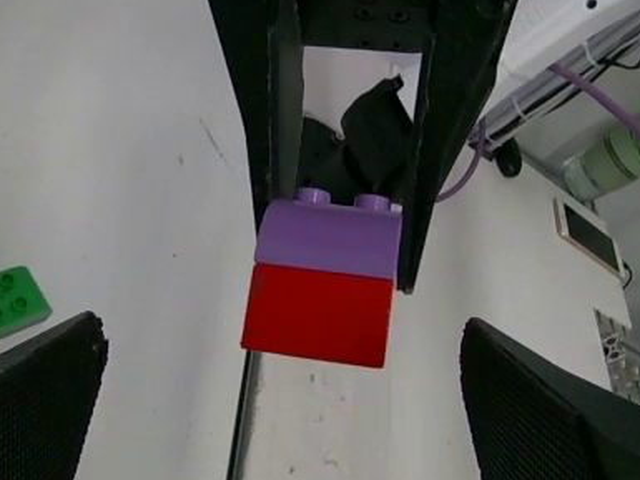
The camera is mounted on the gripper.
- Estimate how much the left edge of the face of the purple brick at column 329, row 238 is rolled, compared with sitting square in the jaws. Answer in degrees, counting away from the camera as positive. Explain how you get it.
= Normal (right, down, forward): x=-0.02, y=-0.65, z=-0.76
Line between the fingertips: x=1.00, y=0.01, z=0.02
Result: 2
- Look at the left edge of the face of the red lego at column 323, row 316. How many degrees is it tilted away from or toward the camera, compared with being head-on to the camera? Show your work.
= Normal (right, down, forward): x=-0.12, y=-0.13, z=-0.98
Result: Away by 7 deg
